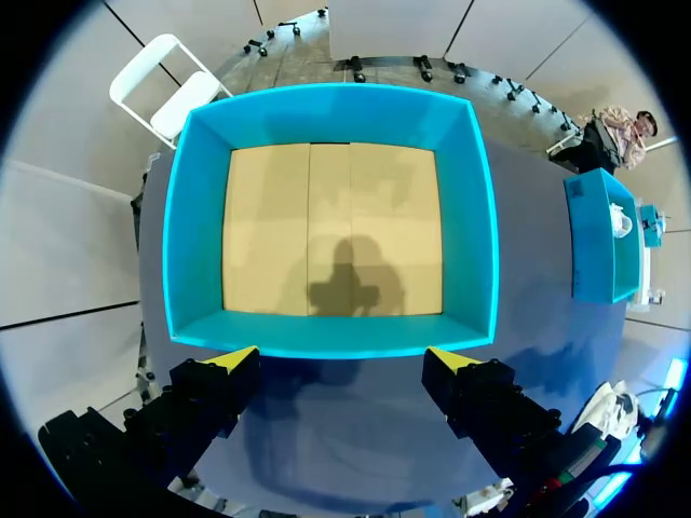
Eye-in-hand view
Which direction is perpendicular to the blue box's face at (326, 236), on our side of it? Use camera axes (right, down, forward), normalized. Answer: (0.02, -0.02, -1.00)
